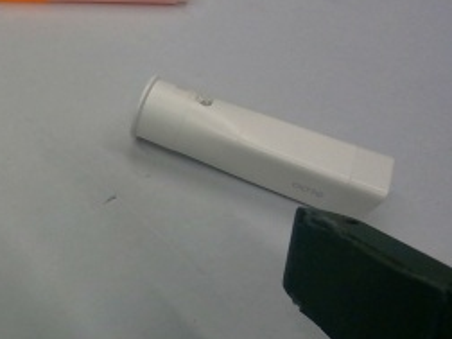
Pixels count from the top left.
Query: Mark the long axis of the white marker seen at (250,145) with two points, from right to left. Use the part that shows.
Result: (383,200) and (140,101)
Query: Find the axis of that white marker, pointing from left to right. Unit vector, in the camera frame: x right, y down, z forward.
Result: (0.90, 0.42, 0.06)
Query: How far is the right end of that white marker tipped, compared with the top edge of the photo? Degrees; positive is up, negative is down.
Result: -22
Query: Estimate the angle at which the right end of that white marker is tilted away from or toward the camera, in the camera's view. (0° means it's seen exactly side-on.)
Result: 5° away
